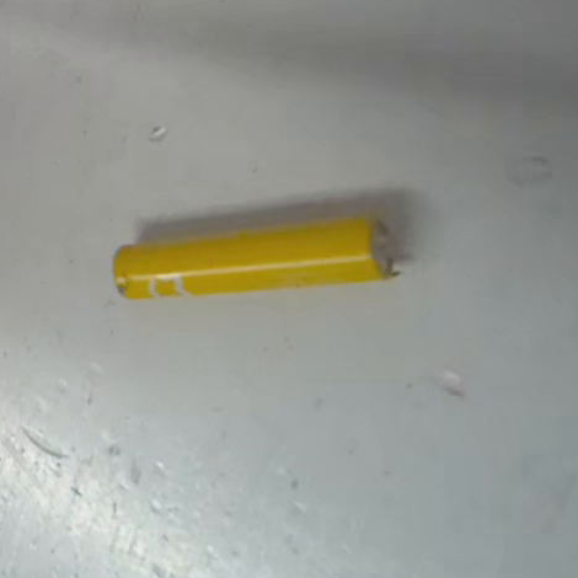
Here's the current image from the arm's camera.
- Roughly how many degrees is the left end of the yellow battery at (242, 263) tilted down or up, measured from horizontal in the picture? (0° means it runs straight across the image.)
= Down by 7°
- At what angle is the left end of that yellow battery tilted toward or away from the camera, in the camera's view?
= Away by 18°
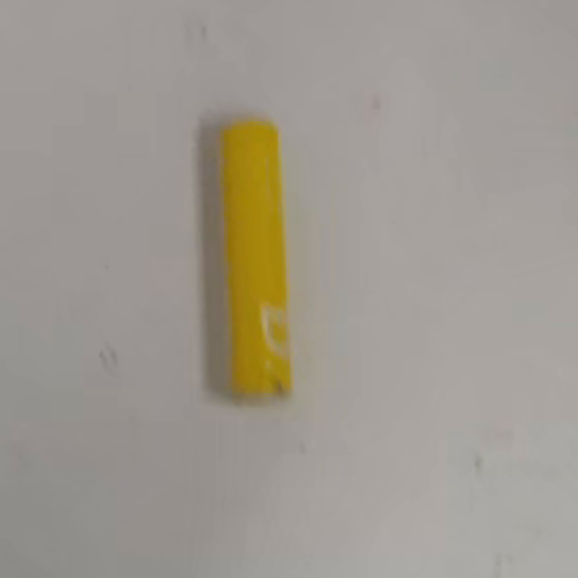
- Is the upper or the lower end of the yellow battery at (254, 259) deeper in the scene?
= Upper
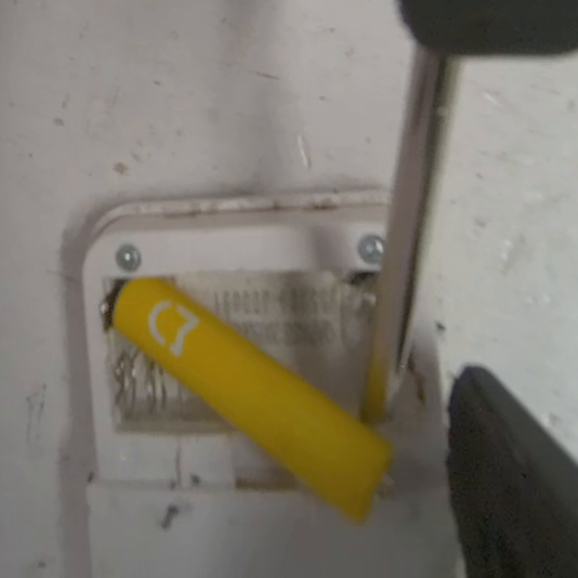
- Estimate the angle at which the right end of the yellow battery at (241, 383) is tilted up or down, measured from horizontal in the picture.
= Down by 39°
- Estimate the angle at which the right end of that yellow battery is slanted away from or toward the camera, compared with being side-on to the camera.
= Away by 3°
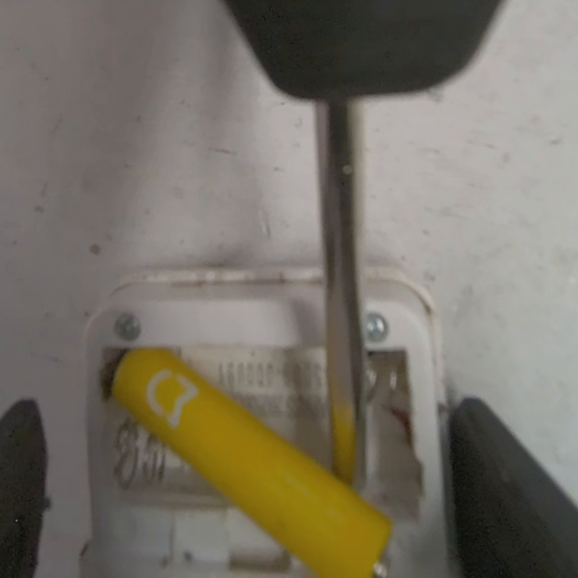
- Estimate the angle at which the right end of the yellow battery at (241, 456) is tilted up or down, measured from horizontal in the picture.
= Down by 38°
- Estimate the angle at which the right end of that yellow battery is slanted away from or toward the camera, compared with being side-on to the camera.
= Toward by 7°
